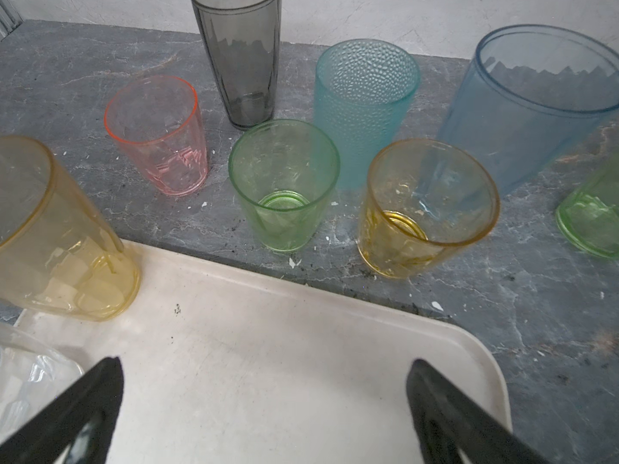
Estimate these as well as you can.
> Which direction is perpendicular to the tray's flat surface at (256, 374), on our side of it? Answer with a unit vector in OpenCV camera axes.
(0.06, -0.45, -0.89)
